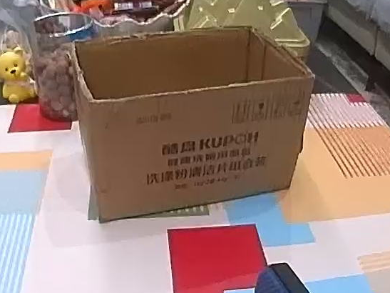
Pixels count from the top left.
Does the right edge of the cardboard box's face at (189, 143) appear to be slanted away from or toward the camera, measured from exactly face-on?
away

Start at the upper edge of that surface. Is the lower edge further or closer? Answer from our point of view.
further

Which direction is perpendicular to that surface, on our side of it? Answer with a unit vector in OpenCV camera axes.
(0.31, 0.58, -0.75)

